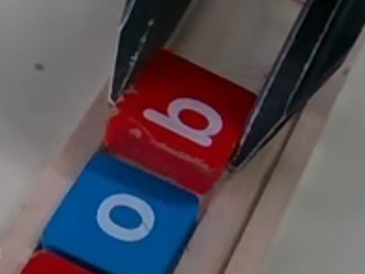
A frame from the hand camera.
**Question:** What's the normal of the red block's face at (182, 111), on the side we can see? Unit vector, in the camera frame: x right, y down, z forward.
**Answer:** x=0.15, y=-0.63, z=-0.76

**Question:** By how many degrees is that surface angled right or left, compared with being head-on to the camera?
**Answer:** 12° right

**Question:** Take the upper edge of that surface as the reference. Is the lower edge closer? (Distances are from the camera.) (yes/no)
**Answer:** yes

